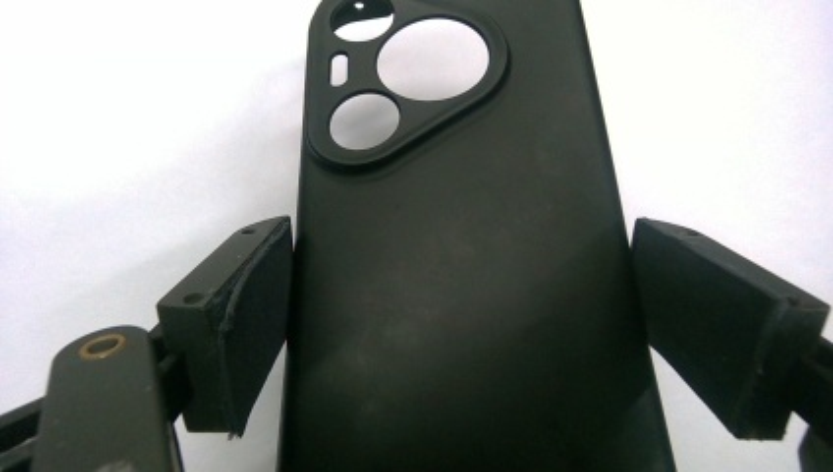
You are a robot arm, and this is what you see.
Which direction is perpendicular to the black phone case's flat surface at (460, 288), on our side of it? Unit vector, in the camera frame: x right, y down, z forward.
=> x=-0.05, y=-0.35, z=-0.93
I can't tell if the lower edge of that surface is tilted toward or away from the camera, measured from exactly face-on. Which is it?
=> Toward
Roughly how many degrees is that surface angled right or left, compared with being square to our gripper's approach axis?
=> Left by 4 degrees
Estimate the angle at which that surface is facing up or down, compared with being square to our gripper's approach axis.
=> Up by 38 degrees
